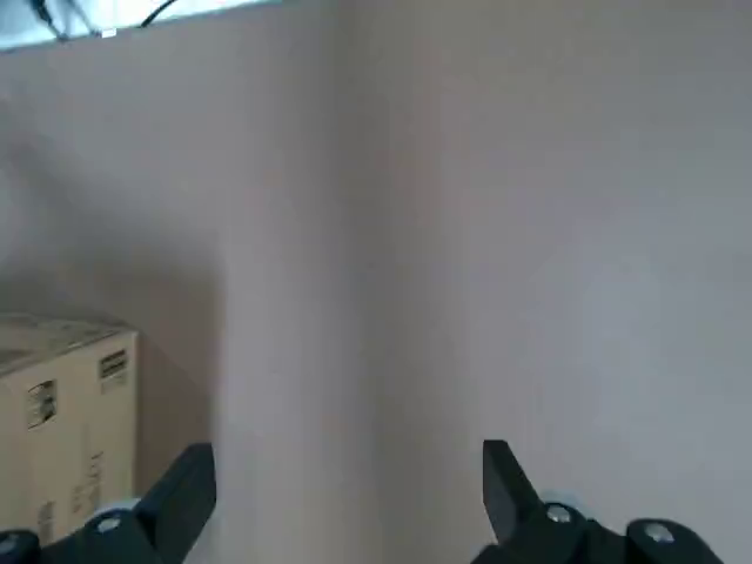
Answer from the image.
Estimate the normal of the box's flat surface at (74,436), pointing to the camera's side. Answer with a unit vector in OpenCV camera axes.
[0.99, 0.09, -0.12]
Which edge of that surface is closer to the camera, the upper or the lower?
upper
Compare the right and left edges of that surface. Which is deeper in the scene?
right
